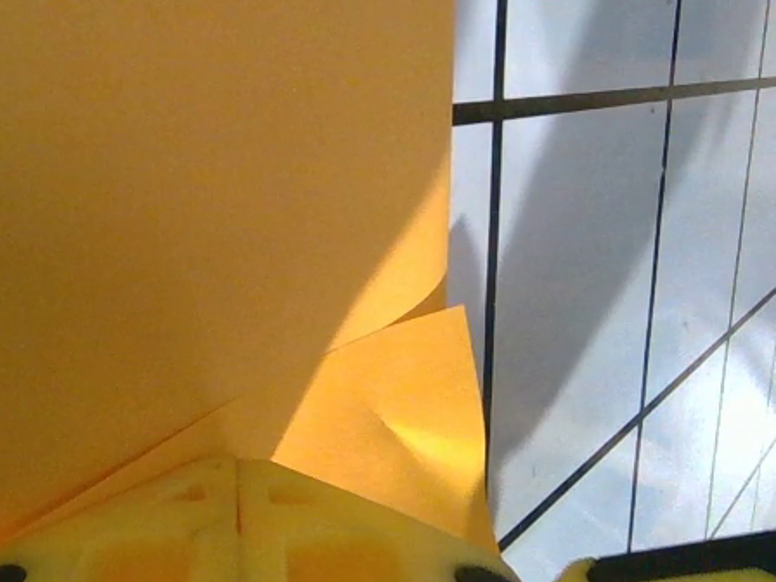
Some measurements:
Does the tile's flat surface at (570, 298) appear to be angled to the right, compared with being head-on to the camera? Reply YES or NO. YES
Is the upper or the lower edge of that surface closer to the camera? the upper edge
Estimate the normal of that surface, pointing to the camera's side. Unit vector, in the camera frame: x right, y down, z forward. x=0.81, y=0.18, z=-0.56
